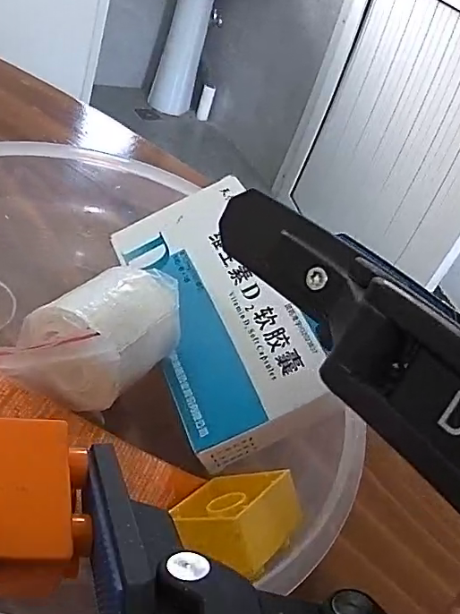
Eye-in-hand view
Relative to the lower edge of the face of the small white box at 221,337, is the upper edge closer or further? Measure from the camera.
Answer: Further.
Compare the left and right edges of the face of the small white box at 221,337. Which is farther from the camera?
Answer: Left.
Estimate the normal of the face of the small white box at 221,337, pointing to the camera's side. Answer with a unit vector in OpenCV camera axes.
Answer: [-0.19, -0.52, -0.84]
